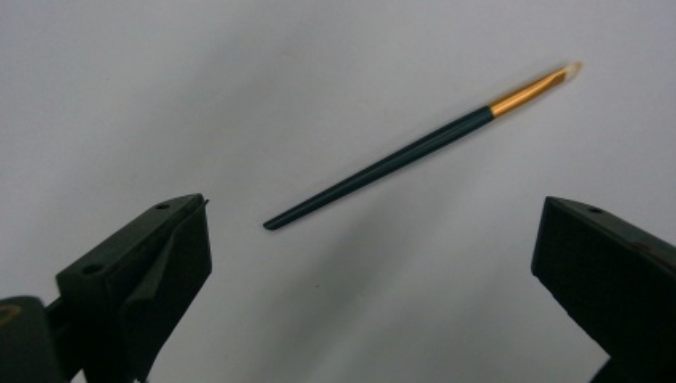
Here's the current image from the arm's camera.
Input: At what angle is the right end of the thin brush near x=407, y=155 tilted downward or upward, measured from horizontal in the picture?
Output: 27° upward
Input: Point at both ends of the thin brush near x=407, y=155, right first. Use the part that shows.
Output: x=581, y=65 and x=265, y=229
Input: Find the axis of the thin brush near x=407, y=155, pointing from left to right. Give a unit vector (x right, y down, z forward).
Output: x=0.89, y=-0.46, z=-0.04
